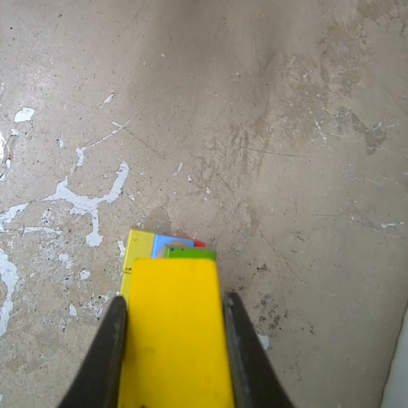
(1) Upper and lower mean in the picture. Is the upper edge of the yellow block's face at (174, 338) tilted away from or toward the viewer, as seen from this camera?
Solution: away from the viewer
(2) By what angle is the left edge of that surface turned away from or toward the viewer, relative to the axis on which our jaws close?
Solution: 3° away from the viewer
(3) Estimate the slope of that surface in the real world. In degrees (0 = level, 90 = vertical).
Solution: 35°
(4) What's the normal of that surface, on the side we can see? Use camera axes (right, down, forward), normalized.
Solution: x=0.04, y=-0.56, z=-0.83
